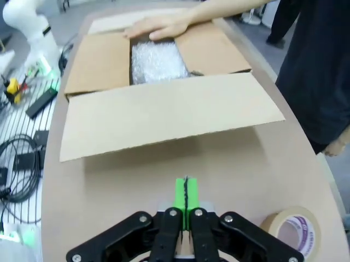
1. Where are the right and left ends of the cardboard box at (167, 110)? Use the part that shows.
(282, 94) and (54, 134)
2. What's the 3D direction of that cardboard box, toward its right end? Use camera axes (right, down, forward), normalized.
x=0.97, y=-0.18, z=0.14
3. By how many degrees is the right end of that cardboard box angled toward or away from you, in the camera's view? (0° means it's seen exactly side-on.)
10° away
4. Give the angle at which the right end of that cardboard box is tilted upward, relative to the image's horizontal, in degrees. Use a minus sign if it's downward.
10
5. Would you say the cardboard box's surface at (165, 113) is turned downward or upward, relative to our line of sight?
up
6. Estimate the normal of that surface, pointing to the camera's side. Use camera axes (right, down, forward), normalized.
x=-0.01, y=-0.63, z=-0.78
